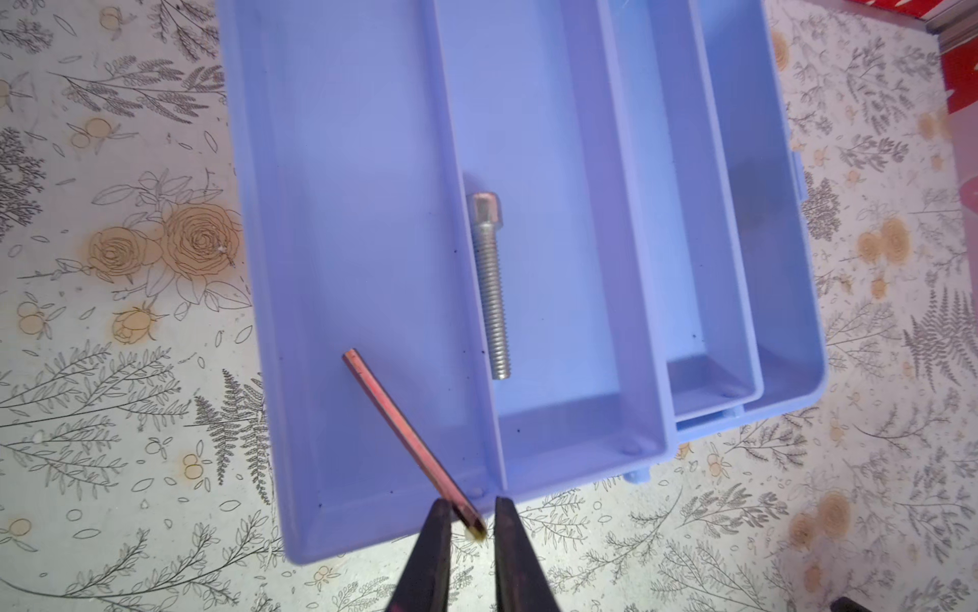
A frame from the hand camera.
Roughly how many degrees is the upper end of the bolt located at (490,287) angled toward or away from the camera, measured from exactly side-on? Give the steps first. Ends: upper (480,192); lower (499,379)
Axis, lower to upper (right, down, forward): (-0.11, -0.99, 0.03)
Result: Away by 5 degrees
